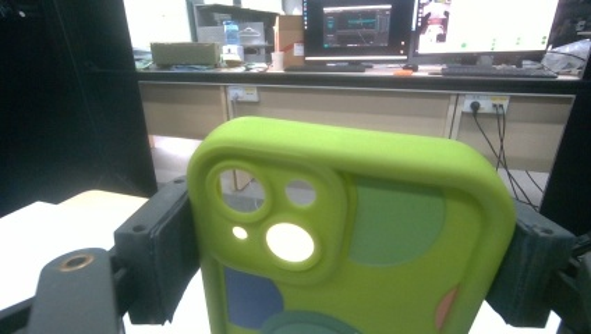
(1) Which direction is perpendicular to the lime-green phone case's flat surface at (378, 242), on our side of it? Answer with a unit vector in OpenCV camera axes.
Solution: x=-0.18, y=0.35, z=-0.92
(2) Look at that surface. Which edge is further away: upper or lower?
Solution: lower
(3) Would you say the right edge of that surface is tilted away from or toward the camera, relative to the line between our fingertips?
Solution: toward
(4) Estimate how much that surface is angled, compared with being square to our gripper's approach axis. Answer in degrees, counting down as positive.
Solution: 3
